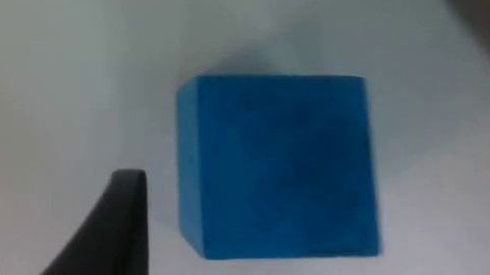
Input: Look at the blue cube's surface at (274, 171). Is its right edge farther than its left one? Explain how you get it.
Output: Normal (right, down, forward): [0.20, -0.02, -0.98]
Result: Yes.
